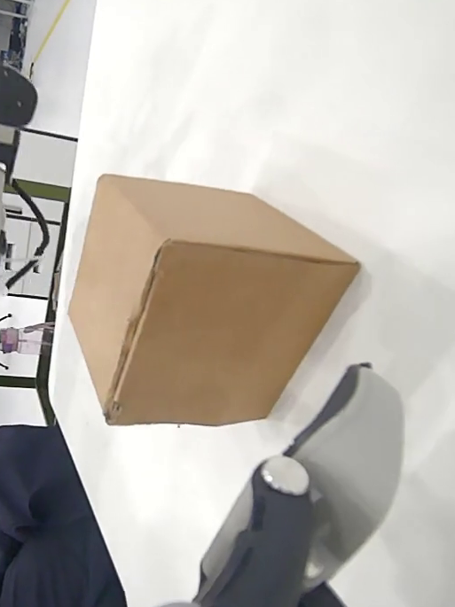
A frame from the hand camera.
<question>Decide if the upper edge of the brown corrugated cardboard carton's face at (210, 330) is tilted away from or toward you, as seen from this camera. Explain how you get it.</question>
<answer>Normal (right, down, forward): x=0.42, y=0.50, z=-0.76
Result: toward</answer>
